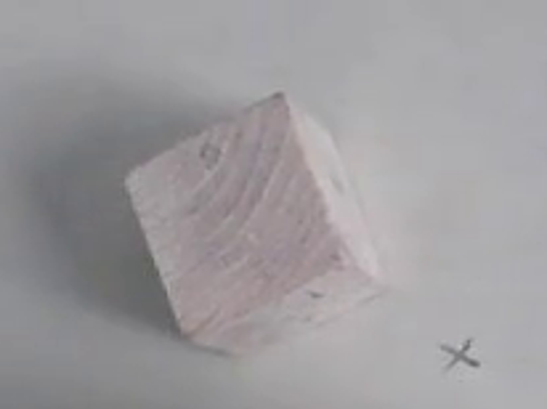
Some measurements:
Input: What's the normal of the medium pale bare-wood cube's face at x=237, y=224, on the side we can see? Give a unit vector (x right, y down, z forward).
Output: x=-0.30, y=-0.18, z=-0.94
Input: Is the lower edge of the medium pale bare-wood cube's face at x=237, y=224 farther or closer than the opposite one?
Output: Closer.
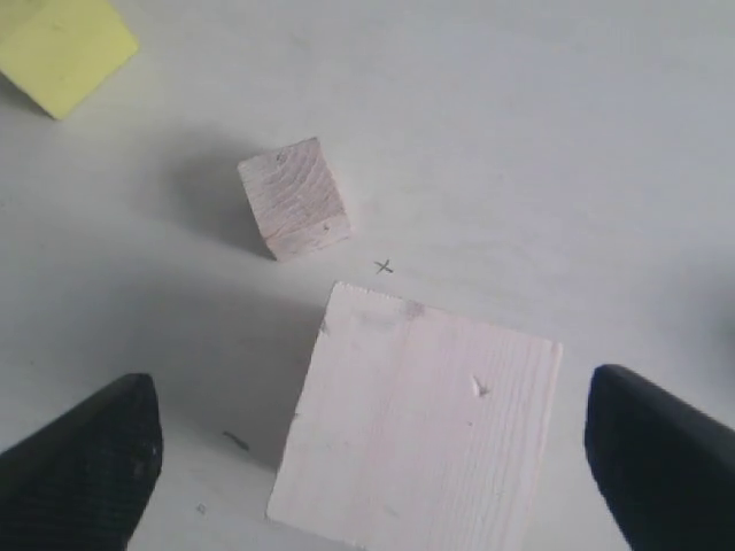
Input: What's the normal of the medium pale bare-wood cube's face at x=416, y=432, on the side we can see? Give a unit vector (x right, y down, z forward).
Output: x=-0.01, y=-0.23, z=-0.97
